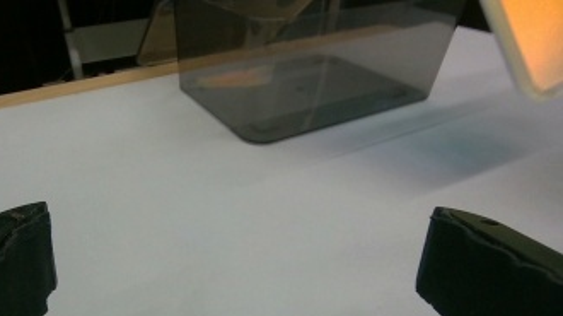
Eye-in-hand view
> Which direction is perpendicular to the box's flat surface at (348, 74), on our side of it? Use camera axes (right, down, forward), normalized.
(0.59, 0.47, -0.66)
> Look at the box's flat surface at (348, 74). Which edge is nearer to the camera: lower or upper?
Upper.
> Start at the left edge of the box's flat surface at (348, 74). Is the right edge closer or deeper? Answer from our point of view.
Deeper.
